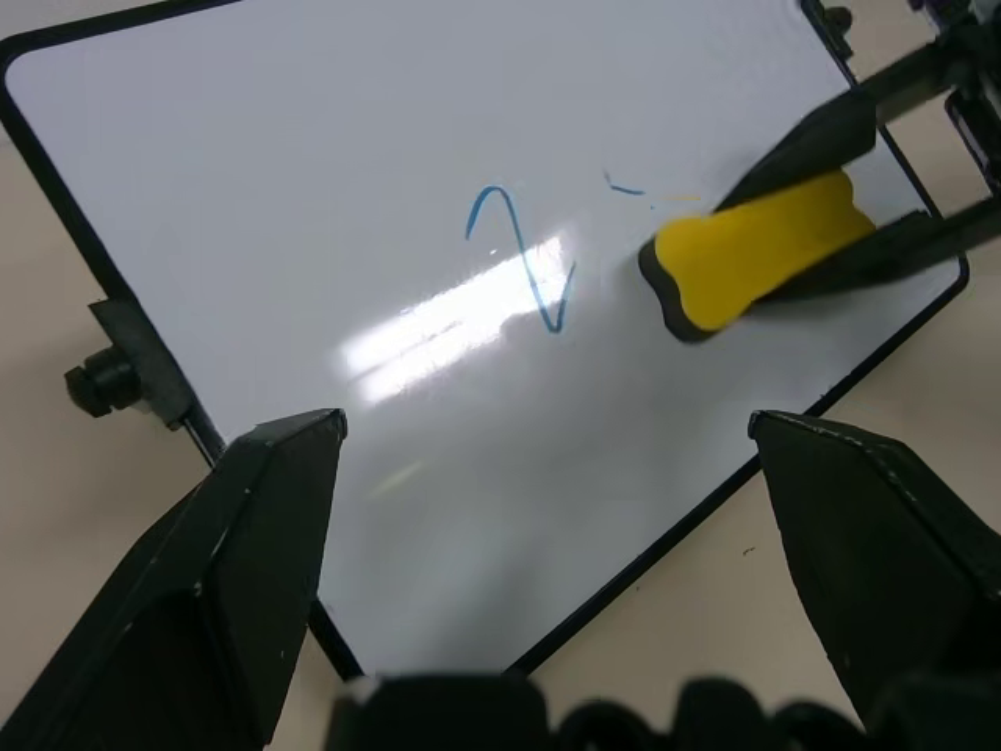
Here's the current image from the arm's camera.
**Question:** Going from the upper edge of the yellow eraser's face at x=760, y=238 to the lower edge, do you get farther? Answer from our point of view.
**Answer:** no

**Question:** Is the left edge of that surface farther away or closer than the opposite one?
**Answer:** closer

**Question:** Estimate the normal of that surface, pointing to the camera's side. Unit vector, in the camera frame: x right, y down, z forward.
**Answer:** [0.11, -0.20, -0.97]

